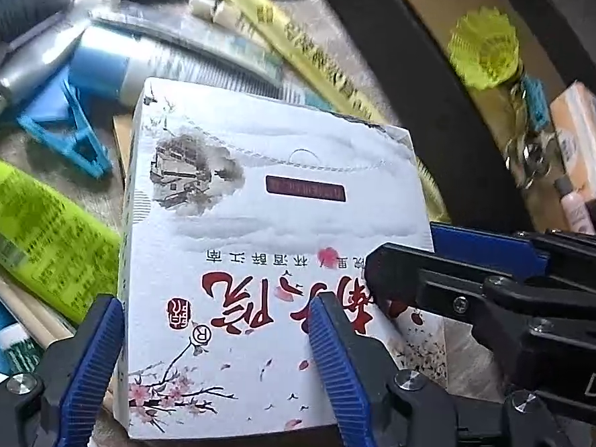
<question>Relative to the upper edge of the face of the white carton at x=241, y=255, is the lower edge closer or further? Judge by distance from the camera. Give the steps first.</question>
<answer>Normal (right, down, forward): (0.43, -0.34, -0.84)
Result: Closer</answer>
